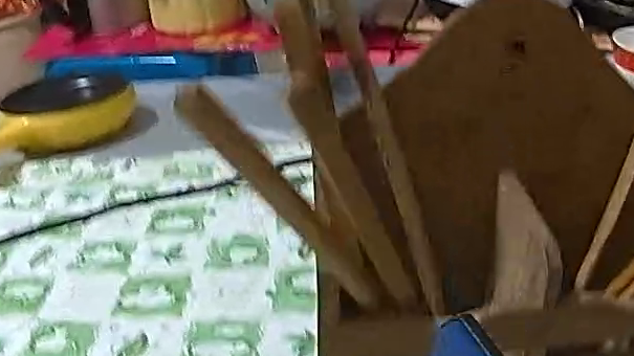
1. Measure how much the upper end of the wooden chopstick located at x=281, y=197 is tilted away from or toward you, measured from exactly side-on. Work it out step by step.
Ends: upper x=181, y=89; lower x=380, y=305
Axis, lower to upper (right, down, forward): (-0.48, -0.57, -0.66)
Result: 43° toward.
